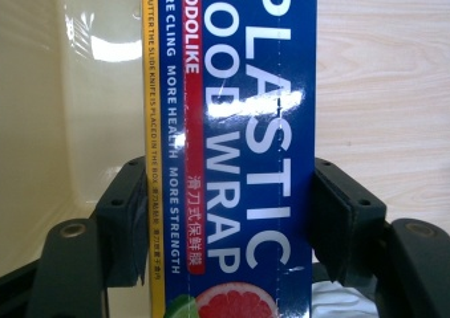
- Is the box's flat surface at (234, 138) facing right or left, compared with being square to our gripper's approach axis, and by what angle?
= right by 5 degrees
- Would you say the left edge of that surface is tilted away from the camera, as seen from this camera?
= no
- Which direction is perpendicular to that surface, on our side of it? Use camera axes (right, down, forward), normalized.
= (0.18, 0.08, -0.98)
